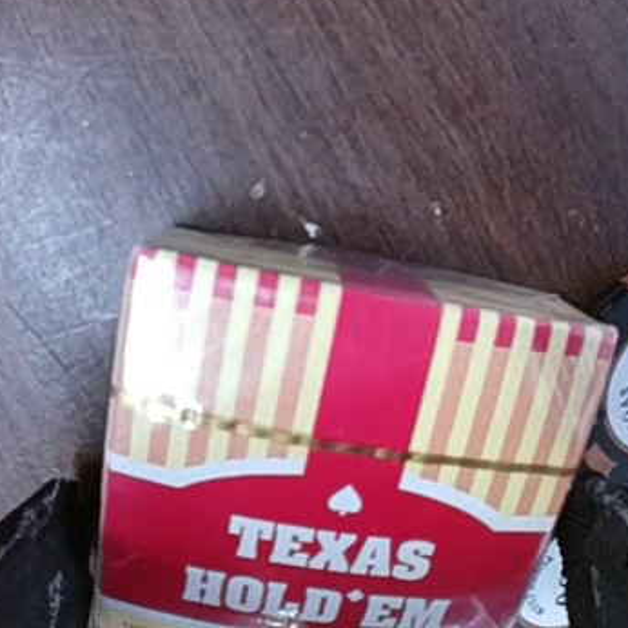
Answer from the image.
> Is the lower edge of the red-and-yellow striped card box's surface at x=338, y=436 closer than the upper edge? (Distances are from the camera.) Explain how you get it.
Normal (right, down, forward): (0.03, 0.22, -0.97)
Result: Nope.
